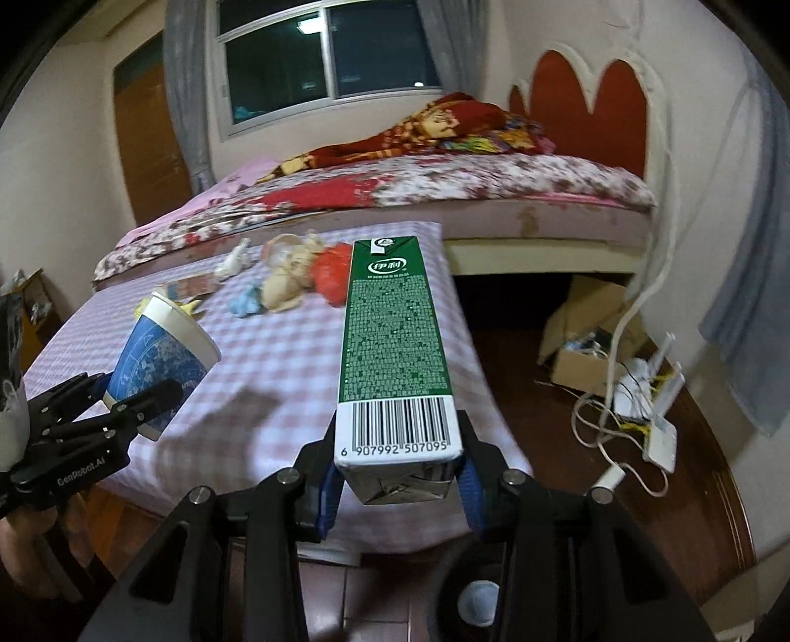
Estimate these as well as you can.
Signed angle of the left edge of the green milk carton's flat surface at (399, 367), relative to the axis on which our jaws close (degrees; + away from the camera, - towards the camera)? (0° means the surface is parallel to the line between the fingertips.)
5
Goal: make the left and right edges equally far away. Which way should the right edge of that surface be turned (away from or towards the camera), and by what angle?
turn it away from the camera by 5°
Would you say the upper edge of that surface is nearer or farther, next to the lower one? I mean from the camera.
farther
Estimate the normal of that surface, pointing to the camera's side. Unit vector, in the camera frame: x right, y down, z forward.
(-0.08, -0.73, -0.67)
